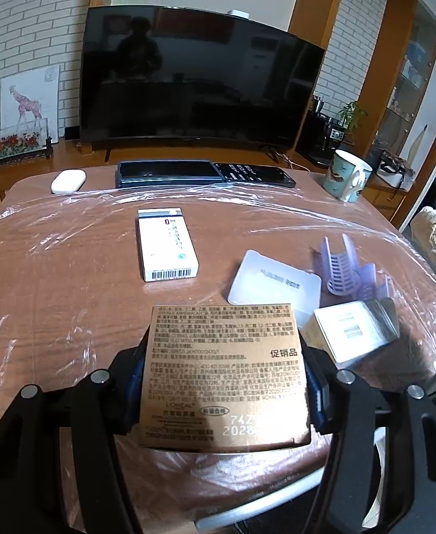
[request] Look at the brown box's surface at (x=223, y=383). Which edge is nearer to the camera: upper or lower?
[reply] Lower.
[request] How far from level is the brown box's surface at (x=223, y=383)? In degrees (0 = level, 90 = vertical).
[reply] 10 degrees.
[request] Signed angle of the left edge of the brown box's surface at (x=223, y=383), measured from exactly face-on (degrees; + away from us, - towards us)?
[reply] -2
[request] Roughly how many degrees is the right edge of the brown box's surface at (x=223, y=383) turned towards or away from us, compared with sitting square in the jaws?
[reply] Away by 1 degree.
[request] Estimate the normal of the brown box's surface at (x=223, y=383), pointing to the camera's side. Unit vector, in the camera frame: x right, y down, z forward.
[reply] [0.02, -0.65, -0.76]
